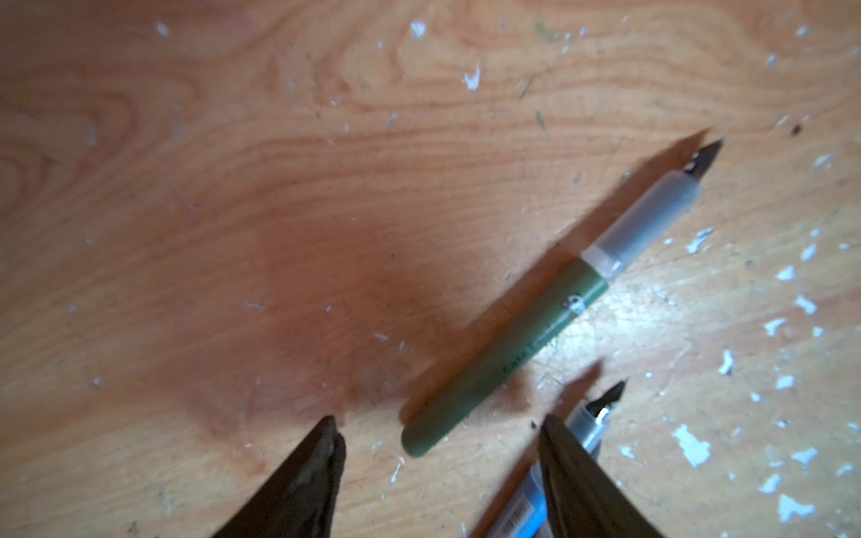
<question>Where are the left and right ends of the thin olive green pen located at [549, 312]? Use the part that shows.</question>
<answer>[404, 449] and [728, 143]</answer>
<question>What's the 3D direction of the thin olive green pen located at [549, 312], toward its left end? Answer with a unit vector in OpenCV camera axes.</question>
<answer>(-0.67, 0.70, 0.25)</answer>
